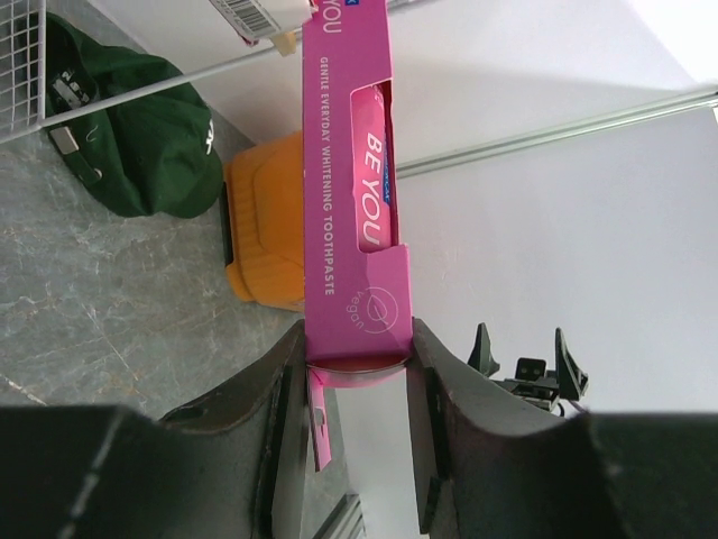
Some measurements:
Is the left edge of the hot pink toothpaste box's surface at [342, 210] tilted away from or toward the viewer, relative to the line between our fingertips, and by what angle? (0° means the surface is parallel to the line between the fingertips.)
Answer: Away by 4°
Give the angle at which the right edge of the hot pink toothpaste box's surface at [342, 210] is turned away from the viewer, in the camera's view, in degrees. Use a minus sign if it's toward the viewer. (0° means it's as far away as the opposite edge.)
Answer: -8
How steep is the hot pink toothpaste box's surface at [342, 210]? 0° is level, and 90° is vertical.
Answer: 80°
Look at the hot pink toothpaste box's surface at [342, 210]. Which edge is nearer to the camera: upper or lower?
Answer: Lower
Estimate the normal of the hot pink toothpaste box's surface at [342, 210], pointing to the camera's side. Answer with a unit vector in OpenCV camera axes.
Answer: [-0.09, -0.27, -0.96]
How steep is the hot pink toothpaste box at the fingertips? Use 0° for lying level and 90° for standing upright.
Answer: 6°
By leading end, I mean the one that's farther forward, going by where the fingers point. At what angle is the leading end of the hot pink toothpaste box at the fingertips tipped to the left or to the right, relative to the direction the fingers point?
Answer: Left by 2°
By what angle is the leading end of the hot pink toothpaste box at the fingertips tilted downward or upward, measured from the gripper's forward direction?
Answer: Up by 23°
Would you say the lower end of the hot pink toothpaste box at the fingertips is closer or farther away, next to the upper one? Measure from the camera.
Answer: Closer
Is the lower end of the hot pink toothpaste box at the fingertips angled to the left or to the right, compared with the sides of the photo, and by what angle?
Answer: Right by 1°
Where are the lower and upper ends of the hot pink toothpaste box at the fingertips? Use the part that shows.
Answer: [357, 410] and [346, 0]
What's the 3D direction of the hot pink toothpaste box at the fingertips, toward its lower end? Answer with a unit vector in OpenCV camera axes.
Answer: [0.03, 0.96, -0.28]
